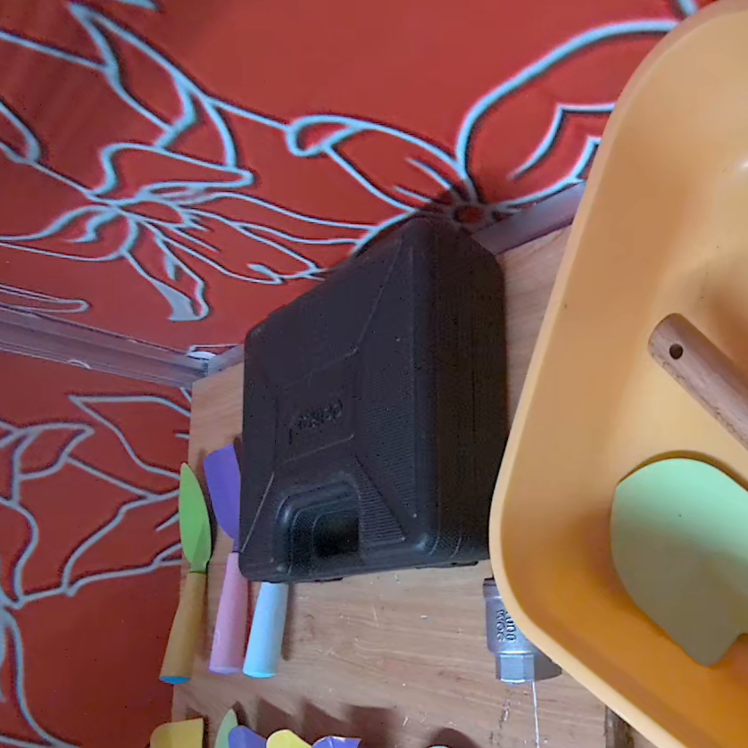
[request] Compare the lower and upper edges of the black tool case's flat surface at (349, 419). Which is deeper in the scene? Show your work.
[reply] Normal (right, down, forward): x=-0.83, y=-0.22, z=-0.51
Result: Upper.
